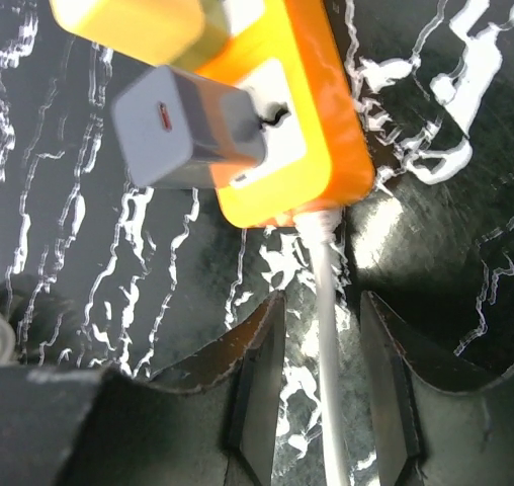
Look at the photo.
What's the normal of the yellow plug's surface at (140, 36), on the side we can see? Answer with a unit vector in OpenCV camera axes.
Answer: (0.23, 0.95, -0.22)
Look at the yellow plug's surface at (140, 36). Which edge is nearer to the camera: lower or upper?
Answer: Upper
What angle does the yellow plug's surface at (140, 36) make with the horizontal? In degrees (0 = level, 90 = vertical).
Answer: 84°
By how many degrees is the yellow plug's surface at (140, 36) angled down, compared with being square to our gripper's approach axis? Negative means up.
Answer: 30
